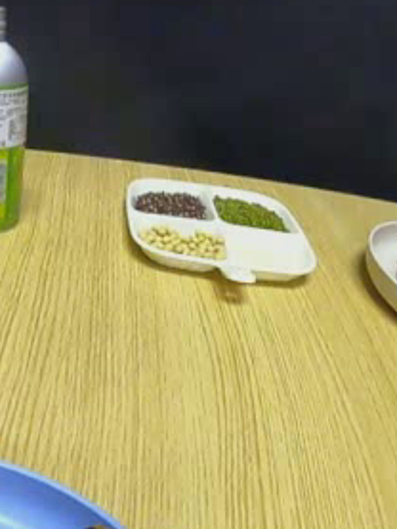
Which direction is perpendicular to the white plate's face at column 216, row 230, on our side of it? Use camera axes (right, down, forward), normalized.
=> (0.20, -0.83, -0.51)
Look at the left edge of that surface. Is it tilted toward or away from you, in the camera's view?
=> toward
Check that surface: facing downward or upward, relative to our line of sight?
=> up
